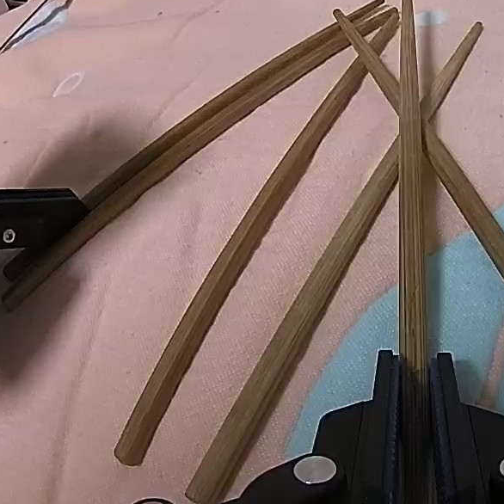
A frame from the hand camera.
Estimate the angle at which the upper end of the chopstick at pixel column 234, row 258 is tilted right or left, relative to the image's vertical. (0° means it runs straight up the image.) 31 deg right
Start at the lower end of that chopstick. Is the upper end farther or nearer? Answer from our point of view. farther
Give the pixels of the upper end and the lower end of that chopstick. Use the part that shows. column 363, row 61 and column 122, row 463
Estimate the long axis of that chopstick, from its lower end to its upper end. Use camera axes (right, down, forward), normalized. [0.45, -0.75, 0.49]
